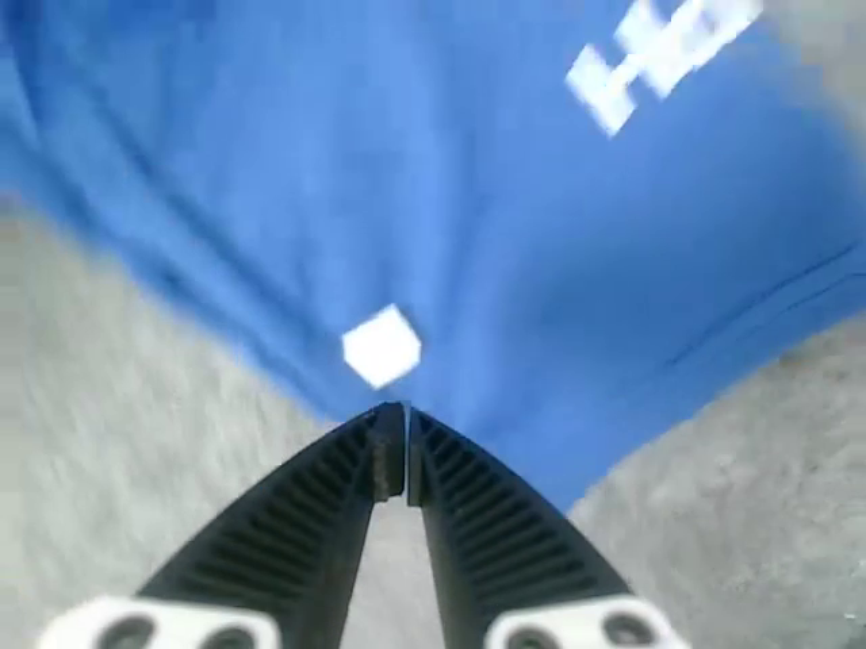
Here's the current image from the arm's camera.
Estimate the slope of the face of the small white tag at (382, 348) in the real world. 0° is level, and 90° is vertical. 1 deg
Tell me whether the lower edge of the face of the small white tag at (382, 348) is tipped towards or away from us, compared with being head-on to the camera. away
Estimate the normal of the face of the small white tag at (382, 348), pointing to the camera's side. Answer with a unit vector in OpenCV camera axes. x=-0.02, y=0.35, z=-0.94
